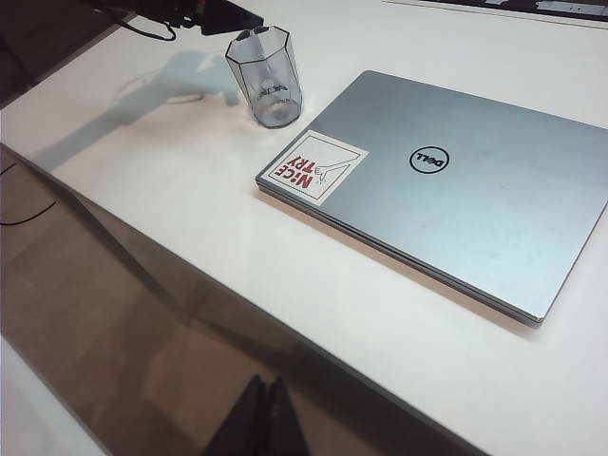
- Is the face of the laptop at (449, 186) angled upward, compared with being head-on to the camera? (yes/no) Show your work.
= Normal (right, down, forward): (-0.23, -0.60, -0.77)
Result: Yes.
